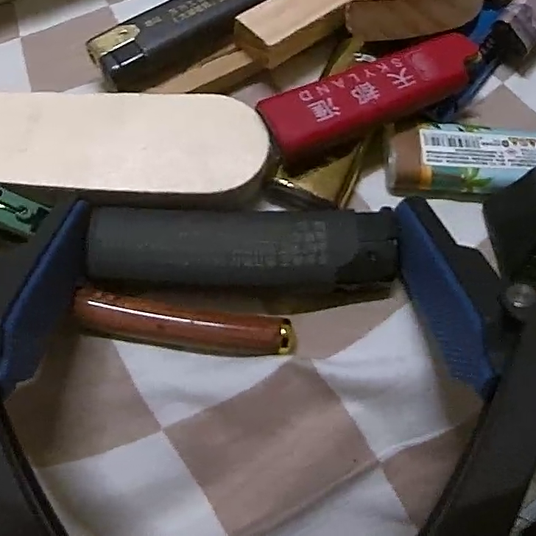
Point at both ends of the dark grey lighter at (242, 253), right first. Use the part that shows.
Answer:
(399, 248) and (85, 245)
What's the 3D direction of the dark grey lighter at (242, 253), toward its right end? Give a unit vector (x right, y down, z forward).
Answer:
[1.00, 0.00, 0.04]
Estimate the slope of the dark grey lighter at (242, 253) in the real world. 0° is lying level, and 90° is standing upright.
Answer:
5 degrees
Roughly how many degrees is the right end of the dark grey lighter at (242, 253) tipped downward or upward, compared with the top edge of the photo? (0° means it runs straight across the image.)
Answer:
Downward by 1 degree
